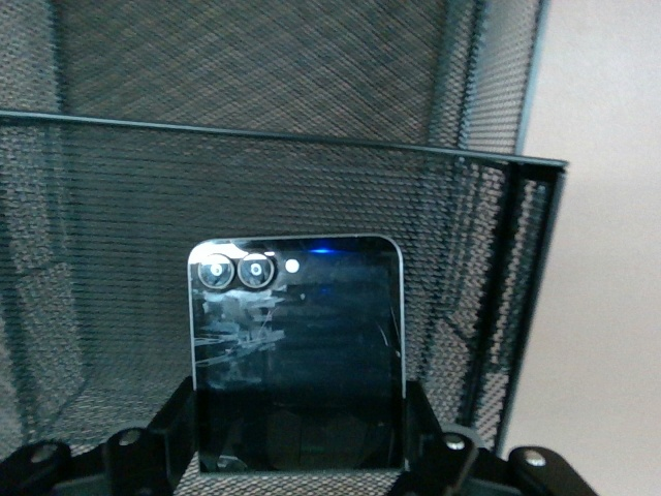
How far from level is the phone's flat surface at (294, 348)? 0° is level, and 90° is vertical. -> 13°
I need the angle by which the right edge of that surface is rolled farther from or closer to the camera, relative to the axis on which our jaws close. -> 1° farther
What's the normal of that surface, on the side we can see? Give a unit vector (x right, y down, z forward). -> [0.03, 0.04, -1.00]
